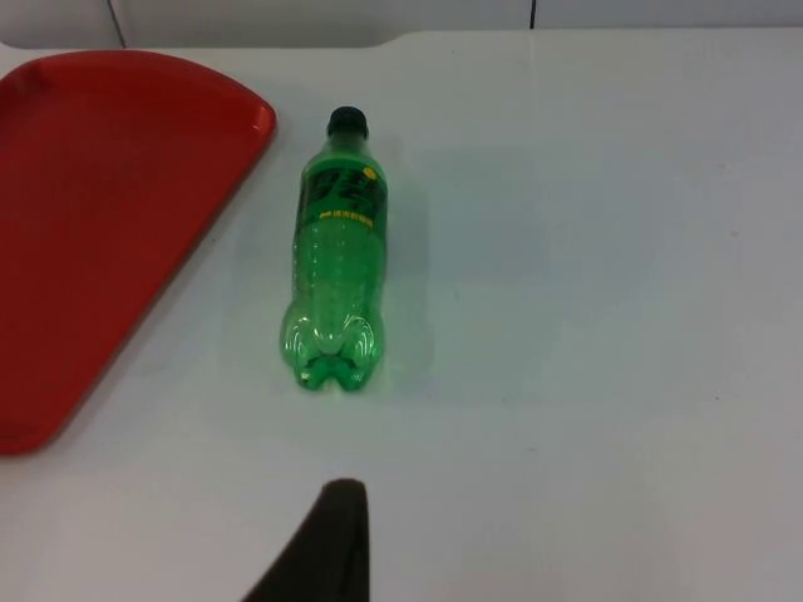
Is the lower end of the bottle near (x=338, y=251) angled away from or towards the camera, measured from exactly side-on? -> towards
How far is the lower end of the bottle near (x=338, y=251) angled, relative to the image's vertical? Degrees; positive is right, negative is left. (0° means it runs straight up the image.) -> -3
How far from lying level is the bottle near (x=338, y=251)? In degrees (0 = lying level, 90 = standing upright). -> 6°
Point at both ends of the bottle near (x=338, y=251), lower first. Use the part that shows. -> (x=331, y=390) and (x=346, y=106)
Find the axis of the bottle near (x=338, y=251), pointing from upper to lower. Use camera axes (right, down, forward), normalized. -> (0.00, 0.82, -0.57)
